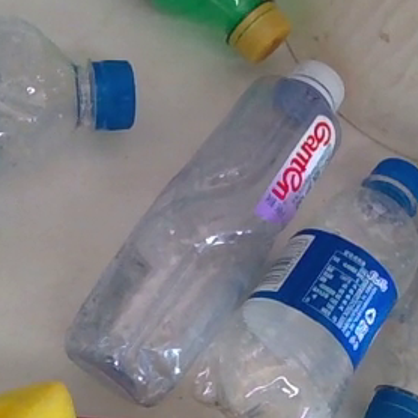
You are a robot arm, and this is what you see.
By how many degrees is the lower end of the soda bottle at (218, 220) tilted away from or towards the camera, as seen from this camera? 23 degrees towards
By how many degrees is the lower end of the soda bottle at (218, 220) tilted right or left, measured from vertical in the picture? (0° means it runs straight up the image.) 34 degrees left
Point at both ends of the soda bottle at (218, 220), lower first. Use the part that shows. (108, 385) and (323, 63)
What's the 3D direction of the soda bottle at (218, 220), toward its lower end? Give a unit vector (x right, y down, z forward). [-0.53, 0.77, -0.37]
